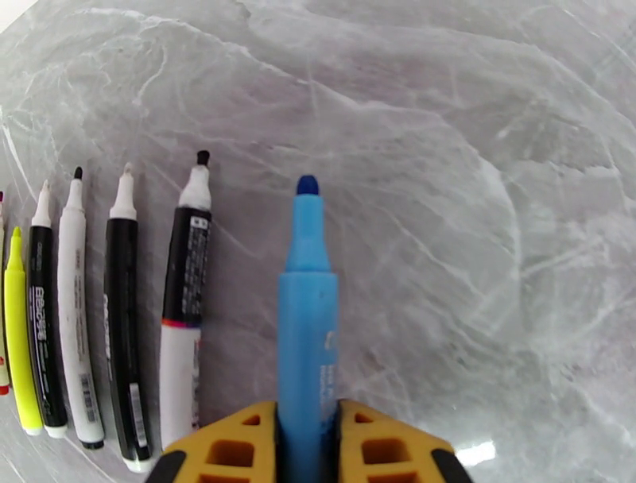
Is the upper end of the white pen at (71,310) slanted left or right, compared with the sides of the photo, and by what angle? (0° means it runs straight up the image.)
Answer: Left by 3 deg
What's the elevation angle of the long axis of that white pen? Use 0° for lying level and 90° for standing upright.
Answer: 2 deg
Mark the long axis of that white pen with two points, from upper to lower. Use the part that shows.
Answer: (80,167) and (94,449)
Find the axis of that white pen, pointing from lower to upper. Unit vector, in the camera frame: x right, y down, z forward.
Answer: x=-0.07, y=-0.98, z=0.18
